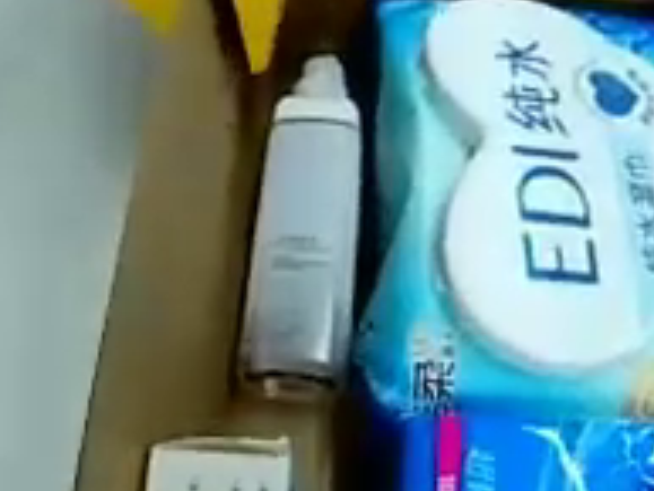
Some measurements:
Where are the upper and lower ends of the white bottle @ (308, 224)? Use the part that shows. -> (322, 54) and (290, 393)
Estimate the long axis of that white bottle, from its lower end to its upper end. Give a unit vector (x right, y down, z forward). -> x=0.08, y=-0.84, z=0.53
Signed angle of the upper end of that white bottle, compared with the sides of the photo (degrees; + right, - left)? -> 5
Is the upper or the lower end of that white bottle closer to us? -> lower
